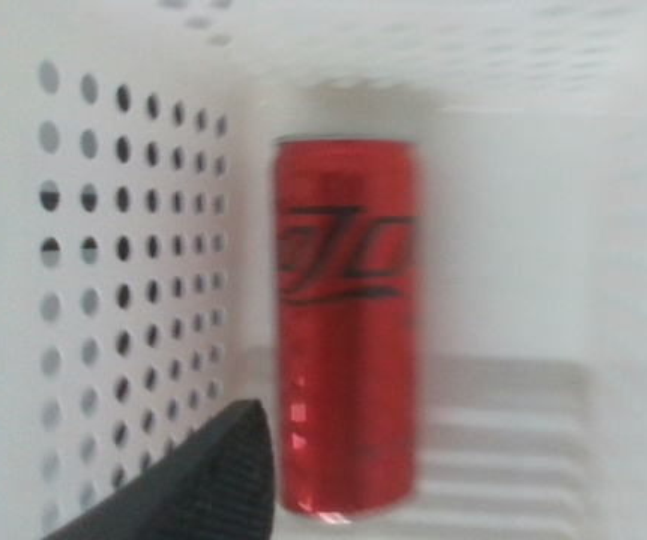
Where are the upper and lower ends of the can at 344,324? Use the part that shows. 345,138 and 343,518
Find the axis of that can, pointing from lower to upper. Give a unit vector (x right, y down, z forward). [0.00, -1.00, -0.05]
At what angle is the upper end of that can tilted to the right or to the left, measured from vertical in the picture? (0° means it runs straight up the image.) 0 deg
